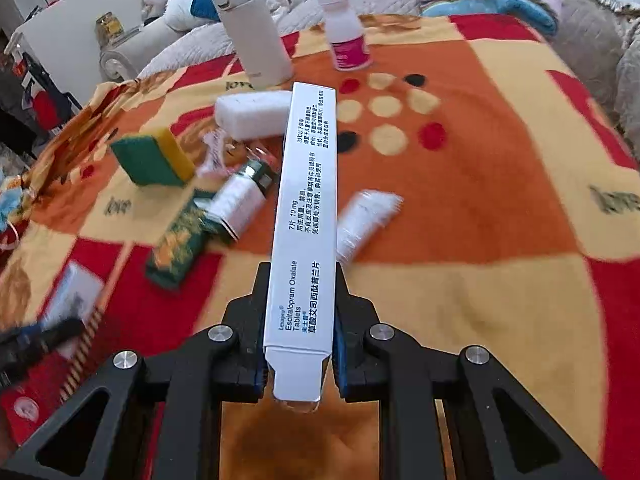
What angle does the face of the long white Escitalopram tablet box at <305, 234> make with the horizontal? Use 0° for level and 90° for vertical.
30 degrees
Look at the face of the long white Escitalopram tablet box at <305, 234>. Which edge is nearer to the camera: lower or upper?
the lower edge
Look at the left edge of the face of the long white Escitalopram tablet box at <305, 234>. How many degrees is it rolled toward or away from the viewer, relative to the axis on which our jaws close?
7 degrees toward the viewer
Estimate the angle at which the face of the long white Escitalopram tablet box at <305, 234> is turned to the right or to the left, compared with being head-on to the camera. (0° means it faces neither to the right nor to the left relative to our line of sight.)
10 degrees to the right
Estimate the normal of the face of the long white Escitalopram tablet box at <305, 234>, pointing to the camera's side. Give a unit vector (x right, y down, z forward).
(0.20, -0.39, -0.90)
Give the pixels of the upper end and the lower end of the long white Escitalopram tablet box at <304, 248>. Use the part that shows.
<315, 83> and <290, 411>
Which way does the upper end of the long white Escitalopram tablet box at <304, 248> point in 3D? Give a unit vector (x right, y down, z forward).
(0.05, -0.91, 0.41)
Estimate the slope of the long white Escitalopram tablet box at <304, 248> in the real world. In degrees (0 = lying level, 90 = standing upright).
10 degrees
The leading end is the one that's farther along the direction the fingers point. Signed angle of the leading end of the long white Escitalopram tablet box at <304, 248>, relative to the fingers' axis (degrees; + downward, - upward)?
-43
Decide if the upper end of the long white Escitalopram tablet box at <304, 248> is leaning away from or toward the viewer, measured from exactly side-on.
away from the viewer
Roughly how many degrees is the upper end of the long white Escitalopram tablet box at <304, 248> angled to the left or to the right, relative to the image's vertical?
4 degrees to the right
